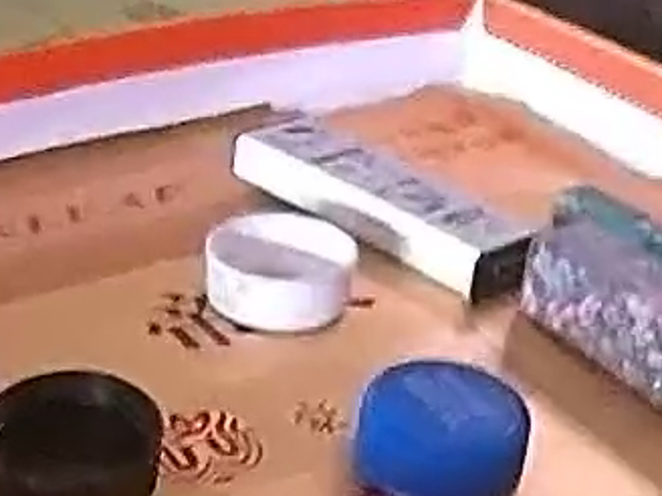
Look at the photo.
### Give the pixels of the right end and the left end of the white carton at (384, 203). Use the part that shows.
(521, 282) and (243, 128)

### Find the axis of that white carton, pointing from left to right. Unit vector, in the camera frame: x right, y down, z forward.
x=0.68, y=0.42, z=-0.60

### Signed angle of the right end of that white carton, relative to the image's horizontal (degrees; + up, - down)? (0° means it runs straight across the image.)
-29

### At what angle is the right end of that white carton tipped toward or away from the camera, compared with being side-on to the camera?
37 degrees toward

